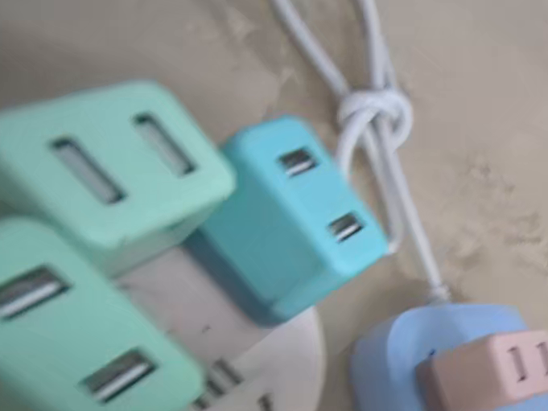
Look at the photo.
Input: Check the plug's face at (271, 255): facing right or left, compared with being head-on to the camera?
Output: left
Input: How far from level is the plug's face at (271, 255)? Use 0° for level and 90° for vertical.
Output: 86 degrees
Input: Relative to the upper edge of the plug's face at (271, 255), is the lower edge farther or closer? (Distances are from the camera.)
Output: farther
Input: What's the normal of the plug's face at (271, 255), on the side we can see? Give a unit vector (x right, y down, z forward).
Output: x=-0.60, y=0.40, z=-0.69
